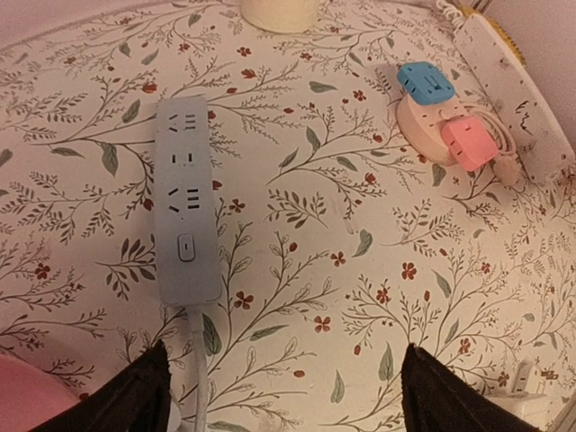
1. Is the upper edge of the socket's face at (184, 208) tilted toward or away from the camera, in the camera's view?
away from the camera
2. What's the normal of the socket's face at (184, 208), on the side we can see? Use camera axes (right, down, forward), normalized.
[0.22, -0.37, -0.90]
